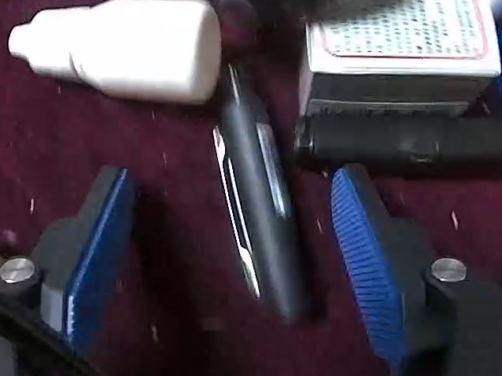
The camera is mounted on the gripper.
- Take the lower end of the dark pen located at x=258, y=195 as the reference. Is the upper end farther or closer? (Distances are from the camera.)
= farther
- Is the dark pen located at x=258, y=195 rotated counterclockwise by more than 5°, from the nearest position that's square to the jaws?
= yes
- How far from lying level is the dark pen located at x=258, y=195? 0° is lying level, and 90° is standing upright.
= 4°
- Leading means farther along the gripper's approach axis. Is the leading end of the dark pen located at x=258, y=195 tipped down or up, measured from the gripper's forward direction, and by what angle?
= up by 50°
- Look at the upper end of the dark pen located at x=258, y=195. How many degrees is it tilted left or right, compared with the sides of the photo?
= left by 12°
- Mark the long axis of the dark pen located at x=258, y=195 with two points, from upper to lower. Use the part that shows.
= x=231, y=64 and x=286, y=325
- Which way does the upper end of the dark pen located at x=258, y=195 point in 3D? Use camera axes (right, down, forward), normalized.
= (-0.20, -0.97, 0.15)
